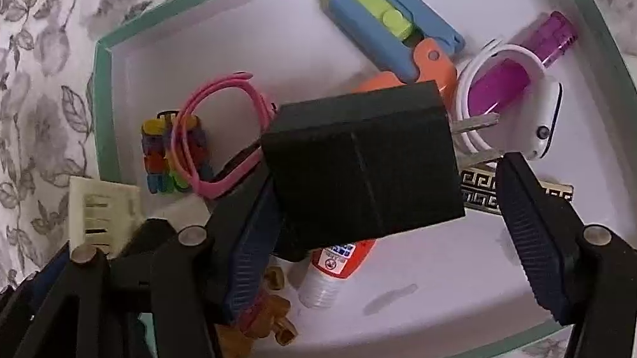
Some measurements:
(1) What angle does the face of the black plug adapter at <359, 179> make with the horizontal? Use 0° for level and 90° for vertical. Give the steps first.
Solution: Normal (right, down, forward): x=-0.12, y=0.35, z=-0.93
Up: x=-0.27, y=-0.02, z=-0.96
Result: 23 degrees.
